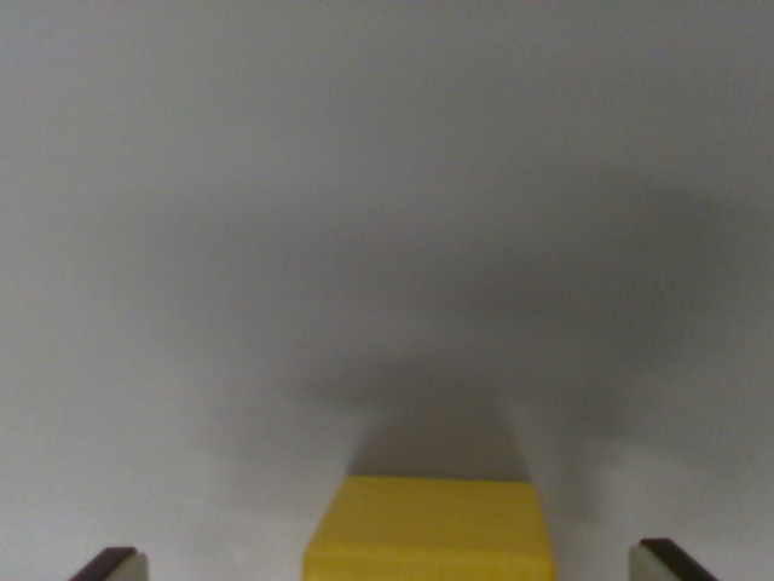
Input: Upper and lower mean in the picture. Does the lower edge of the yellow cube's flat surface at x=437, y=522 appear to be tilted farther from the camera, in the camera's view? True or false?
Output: false
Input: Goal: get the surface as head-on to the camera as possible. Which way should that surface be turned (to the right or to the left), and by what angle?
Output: turn it 5 degrees to the left
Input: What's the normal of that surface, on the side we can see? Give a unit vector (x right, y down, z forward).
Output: x=0.02, y=-1.00, z=-0.08
